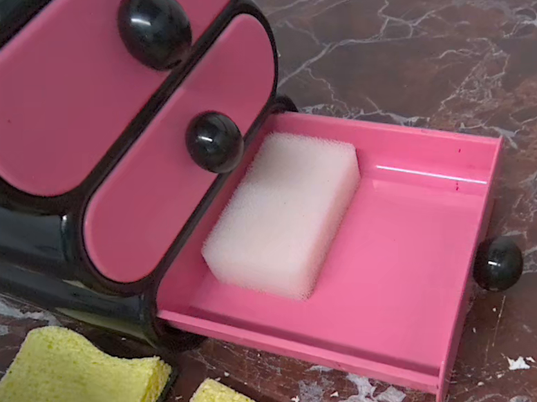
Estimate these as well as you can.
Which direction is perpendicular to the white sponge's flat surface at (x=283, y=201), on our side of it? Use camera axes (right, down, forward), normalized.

(-0.25, -0.67, -0.70)

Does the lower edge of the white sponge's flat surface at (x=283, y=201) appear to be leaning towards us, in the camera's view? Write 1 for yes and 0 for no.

1

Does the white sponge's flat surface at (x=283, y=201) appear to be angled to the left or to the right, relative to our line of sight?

to the left

